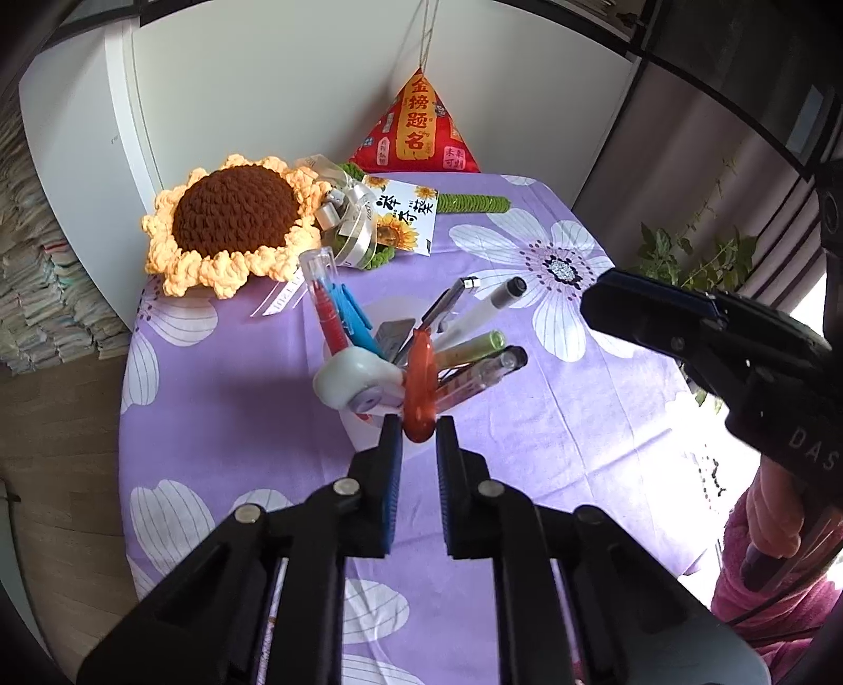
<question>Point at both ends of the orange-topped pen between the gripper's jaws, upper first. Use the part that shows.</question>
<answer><422, 329> and <419, 442></answer>
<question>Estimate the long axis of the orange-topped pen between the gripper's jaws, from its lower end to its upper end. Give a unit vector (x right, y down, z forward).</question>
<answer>[0.02, -0.71, 0.70]</answer>
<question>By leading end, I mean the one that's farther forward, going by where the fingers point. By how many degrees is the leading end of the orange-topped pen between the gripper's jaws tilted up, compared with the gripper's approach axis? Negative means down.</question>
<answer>30</answer>
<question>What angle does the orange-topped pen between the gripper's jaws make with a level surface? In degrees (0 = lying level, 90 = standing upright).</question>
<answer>12°</answer>
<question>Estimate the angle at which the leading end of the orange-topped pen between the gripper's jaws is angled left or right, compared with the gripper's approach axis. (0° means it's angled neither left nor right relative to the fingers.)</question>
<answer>right by 1°</answer>
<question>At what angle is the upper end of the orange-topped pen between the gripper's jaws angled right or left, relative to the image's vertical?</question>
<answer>right by 1°</answer>
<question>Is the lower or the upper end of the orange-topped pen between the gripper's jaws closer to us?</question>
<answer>the lower end</answer>
